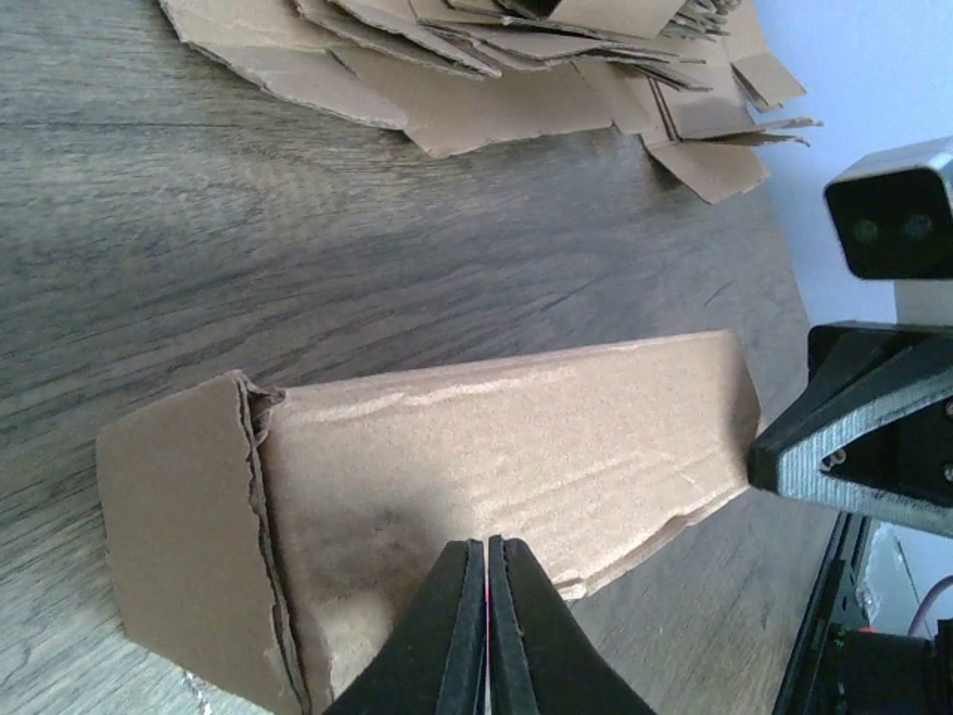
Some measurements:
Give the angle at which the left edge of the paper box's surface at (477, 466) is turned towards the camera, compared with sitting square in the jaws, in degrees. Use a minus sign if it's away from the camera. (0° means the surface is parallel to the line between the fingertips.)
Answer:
44
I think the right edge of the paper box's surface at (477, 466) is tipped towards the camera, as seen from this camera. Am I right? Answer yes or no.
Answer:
No.
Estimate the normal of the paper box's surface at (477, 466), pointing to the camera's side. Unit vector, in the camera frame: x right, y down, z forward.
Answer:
x=0.68, y=-0.21, z=-0.71
